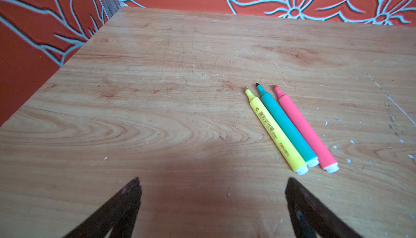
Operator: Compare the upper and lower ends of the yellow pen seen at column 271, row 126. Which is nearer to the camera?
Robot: lower
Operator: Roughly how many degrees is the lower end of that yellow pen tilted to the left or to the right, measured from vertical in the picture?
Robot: right by 34°
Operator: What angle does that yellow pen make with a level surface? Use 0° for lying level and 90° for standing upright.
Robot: 0°
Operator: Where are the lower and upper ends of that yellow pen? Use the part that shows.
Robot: column 304, row 173 and column 244, row 87
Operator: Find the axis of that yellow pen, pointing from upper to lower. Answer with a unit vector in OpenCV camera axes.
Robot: [0.36, 0.79, -0.49]
